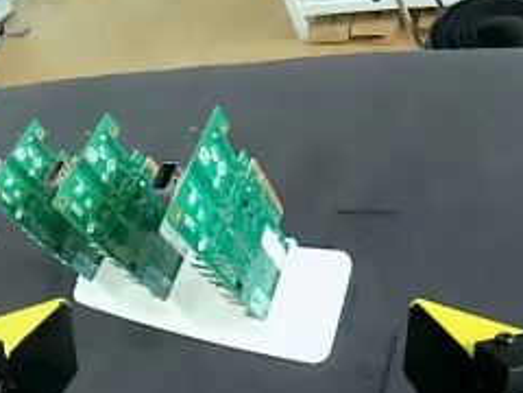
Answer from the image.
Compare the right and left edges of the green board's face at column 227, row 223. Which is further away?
The right edge
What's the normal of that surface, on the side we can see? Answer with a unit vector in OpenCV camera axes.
x=0.89, y=0.04, z=-0.46
